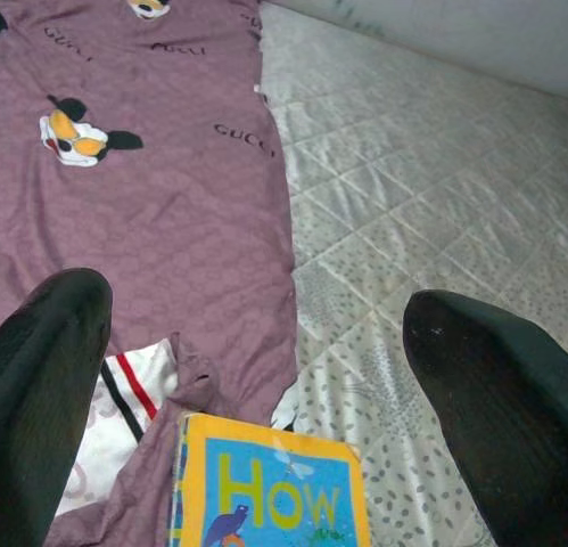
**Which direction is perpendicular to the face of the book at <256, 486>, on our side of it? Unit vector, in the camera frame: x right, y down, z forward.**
x=0.57, y=-0.49, z=-0.66

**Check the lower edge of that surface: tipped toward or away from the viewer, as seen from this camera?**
toward

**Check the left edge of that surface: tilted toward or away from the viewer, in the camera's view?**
toward

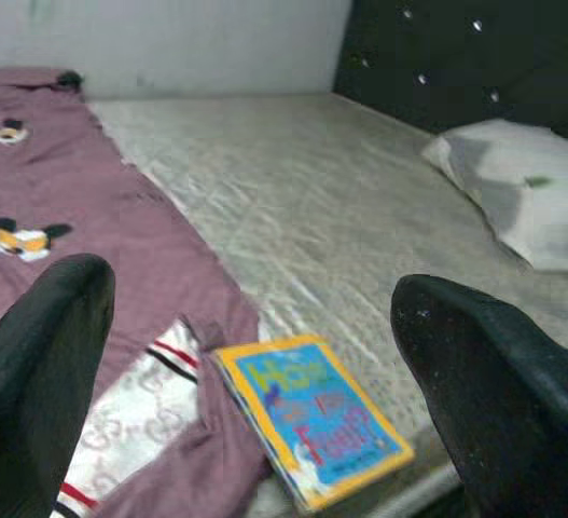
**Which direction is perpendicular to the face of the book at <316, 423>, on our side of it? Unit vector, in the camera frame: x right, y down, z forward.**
x=0.40, y=-0.79, z=-0.47

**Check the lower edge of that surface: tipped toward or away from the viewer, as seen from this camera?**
toward

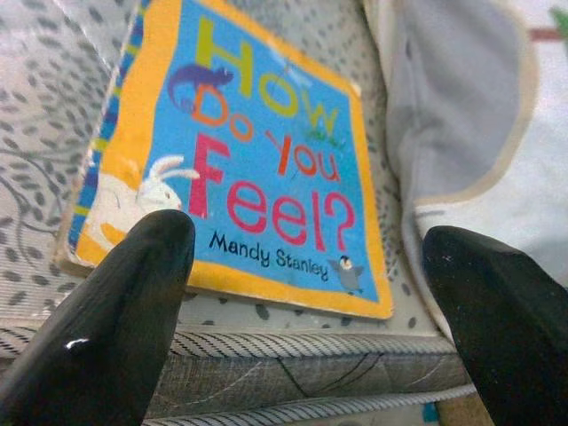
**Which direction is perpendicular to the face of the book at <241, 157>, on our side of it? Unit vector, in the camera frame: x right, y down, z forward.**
x=0.59, y=-0.39, z=-0.71

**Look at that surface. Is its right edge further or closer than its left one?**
further

